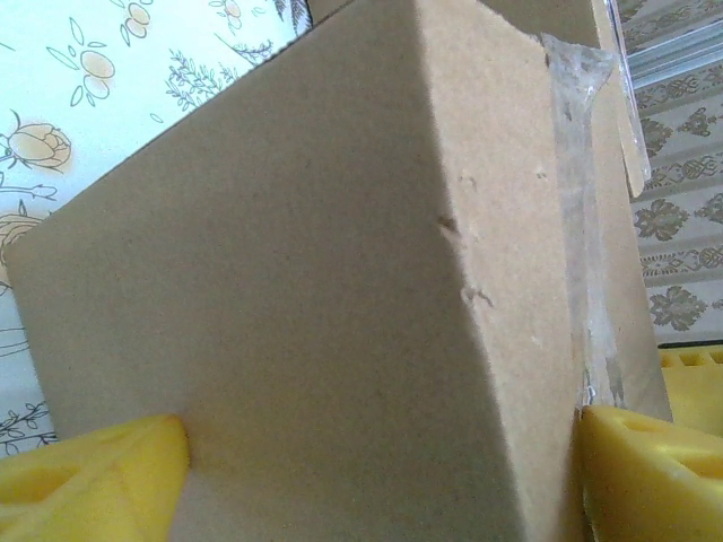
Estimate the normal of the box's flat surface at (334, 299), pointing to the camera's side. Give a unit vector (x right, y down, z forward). (-0.54, 0.14, -0.83)
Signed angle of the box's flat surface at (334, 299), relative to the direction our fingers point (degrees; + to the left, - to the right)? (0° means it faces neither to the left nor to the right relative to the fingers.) 33
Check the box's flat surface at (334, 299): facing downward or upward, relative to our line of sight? Downward
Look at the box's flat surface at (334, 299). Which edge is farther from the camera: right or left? The left edge
